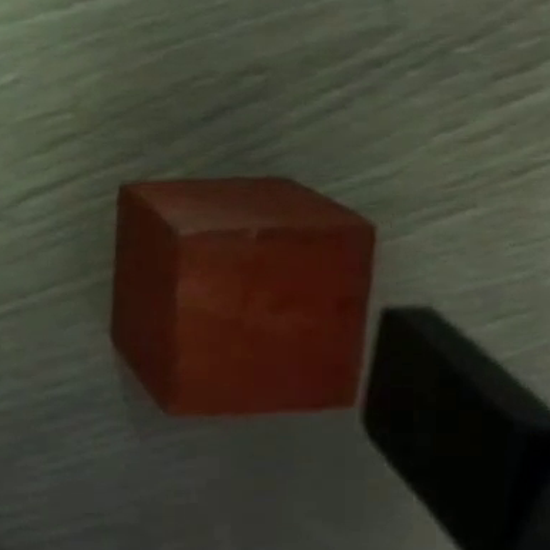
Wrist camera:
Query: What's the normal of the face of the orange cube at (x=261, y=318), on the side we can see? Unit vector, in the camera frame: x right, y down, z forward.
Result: x=0.34, y=0.27, z=-0.90
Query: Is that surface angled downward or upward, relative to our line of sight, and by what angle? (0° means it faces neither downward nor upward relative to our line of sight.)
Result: Downward by 19°.
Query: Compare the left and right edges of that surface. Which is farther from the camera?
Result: The right edge.
